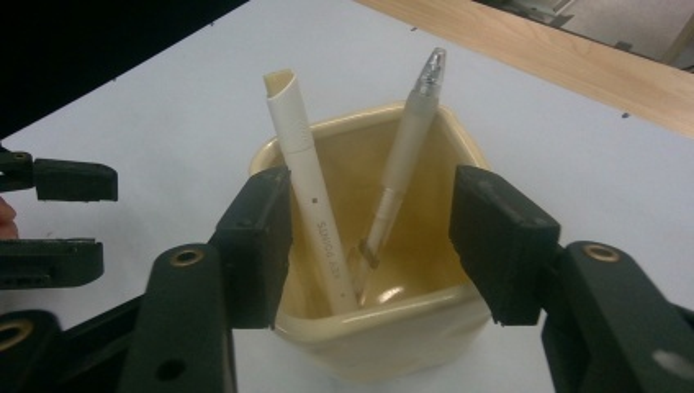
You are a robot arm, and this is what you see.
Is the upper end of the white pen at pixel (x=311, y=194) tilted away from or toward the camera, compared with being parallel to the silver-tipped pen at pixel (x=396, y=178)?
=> Away
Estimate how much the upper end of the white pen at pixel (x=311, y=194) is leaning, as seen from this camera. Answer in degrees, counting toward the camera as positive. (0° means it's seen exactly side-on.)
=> 24
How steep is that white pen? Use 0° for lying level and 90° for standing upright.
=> 57 deg
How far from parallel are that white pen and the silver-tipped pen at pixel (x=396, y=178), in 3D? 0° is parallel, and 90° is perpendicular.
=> 27 deg
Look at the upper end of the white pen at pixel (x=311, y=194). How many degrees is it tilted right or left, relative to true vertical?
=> Right by 5 deg
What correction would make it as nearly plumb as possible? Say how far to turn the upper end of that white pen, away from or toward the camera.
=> Turn it toward the camera by 32 deg
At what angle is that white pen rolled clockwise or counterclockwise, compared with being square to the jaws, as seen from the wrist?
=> Counterclockwise by 14 deg
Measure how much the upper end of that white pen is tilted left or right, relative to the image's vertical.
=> Left by 17 deg
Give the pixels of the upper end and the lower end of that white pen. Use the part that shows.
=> (x=275, y=72) and (x=347, y=313)
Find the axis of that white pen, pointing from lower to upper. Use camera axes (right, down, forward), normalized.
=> (-0.23, -0.89, -0.39)
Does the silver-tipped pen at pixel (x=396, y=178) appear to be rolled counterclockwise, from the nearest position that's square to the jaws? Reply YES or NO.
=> NO
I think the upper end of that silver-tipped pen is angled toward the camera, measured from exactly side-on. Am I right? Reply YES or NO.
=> YES
